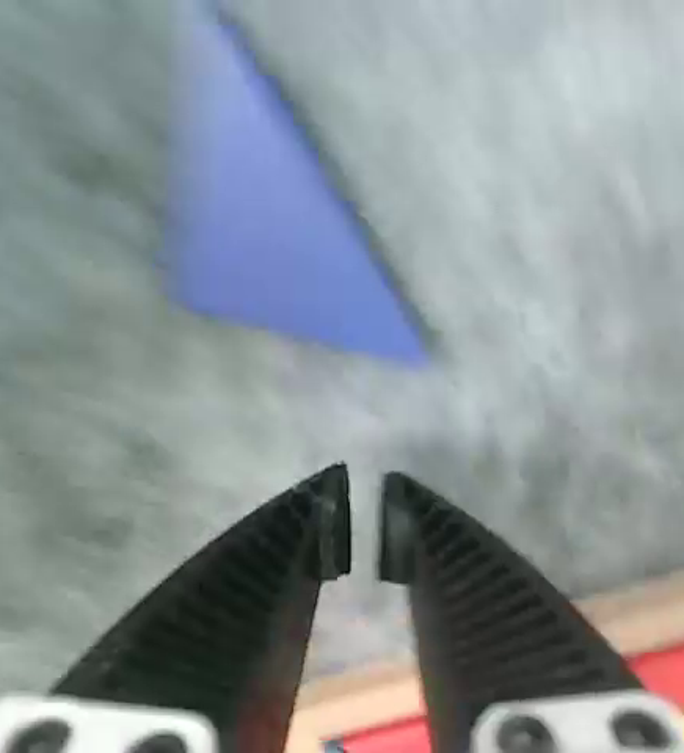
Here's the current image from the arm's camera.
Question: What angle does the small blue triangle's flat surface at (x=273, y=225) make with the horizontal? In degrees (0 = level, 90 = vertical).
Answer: 2 deg

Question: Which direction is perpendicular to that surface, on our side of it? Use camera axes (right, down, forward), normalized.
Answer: [-0.05, 0.34, -0.94]

